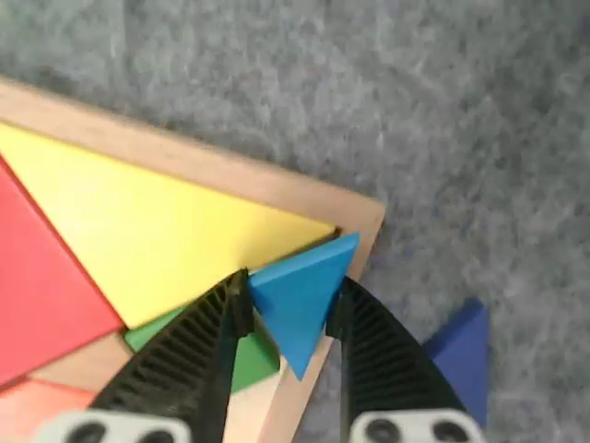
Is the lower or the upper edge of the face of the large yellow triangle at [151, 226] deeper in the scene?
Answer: Lower
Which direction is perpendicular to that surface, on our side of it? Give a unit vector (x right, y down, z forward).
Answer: (0.03, 0.33, -0.94)
